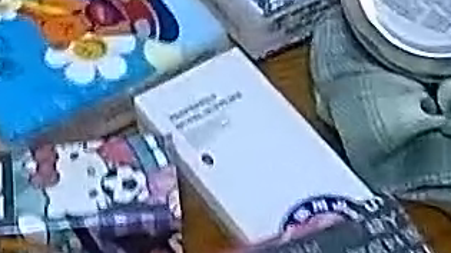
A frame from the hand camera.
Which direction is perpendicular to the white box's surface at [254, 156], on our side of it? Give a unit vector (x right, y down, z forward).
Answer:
[0.00, -0.64, -0.77]
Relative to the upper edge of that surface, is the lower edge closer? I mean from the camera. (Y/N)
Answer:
Y
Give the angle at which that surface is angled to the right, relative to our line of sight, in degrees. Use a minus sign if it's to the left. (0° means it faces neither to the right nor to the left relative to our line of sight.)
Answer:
2
